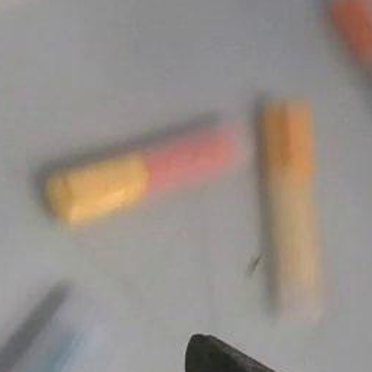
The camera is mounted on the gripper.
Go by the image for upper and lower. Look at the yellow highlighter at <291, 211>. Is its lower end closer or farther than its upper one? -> closer
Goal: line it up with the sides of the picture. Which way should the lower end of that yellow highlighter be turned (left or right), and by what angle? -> turn it left by 5°
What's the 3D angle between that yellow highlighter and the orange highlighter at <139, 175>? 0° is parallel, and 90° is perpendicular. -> 66°
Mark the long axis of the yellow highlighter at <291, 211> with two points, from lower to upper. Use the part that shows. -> <300, 319> and <282, 100>
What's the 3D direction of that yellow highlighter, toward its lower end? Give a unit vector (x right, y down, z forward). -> (0.06, 0.95, -0.30)
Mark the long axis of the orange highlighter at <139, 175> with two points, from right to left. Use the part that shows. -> <237, 141> and <48, 206>
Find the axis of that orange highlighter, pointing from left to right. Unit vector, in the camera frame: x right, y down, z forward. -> (0.68, -0.25, 0.69)
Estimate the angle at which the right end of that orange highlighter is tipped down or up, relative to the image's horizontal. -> up by 19°
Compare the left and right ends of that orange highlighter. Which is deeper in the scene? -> right
